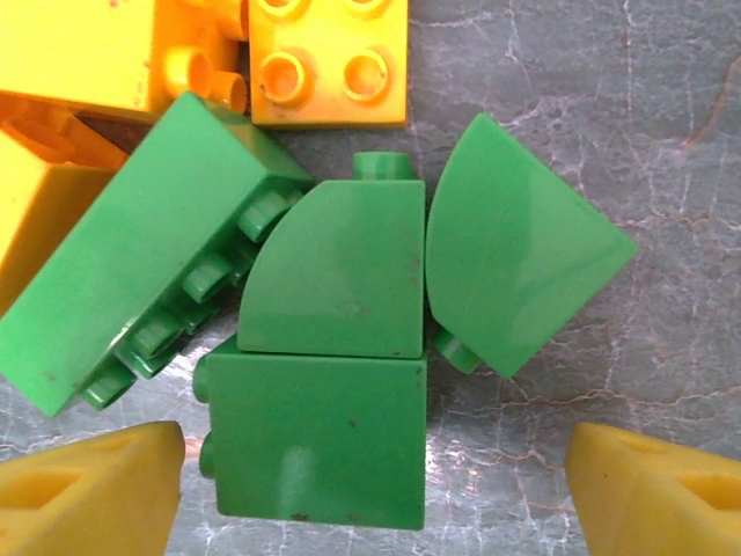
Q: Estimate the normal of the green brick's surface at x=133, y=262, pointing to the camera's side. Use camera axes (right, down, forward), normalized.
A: [-0.13, 0.17, -0.98]
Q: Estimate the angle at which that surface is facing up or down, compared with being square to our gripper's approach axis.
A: up by 16 degrees
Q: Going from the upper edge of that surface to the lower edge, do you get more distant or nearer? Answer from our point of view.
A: more distant
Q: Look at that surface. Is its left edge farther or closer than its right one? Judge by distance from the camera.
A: farther
